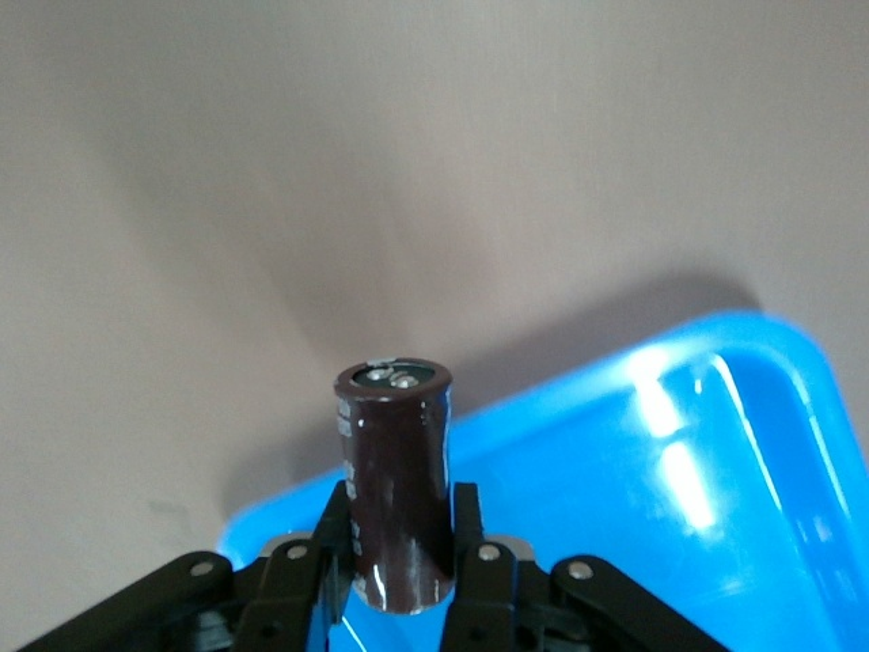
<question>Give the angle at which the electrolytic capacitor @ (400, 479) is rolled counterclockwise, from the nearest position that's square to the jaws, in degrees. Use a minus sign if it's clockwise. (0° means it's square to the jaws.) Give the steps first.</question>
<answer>Ends: lower (404, 614); upper (397, 358)
Axis, upper to lower (right, down, forward): [0.02, 0.99, 0.16]
Fingers: [0.01, -0.08, 1.00]
Result: 0</answer>
